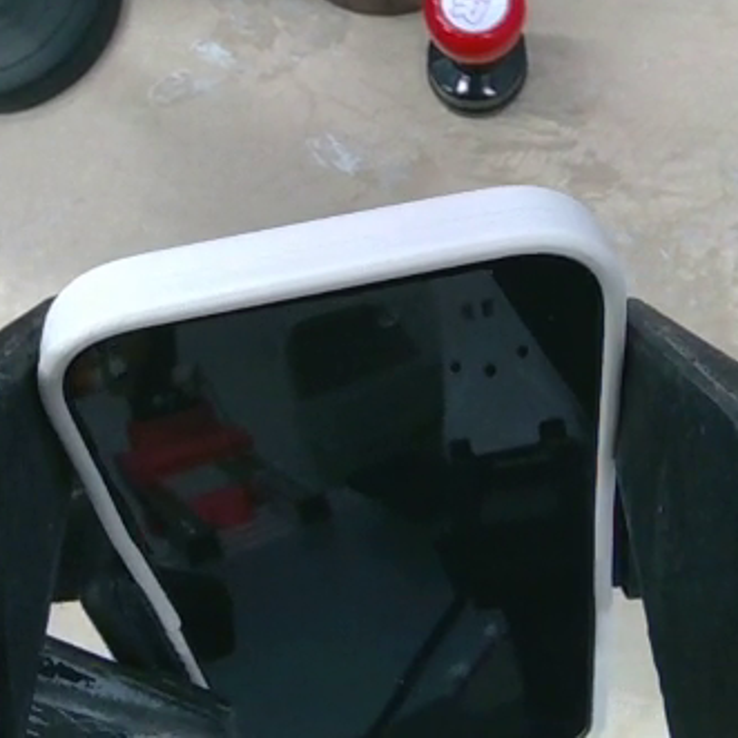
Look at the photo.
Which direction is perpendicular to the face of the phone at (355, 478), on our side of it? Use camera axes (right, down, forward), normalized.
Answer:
x=0.09, y=0.70, z=-0.71
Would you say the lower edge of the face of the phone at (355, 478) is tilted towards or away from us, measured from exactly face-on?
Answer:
Away.
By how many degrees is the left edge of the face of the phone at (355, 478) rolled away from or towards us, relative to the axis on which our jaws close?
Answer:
Towards by 5 degrees.
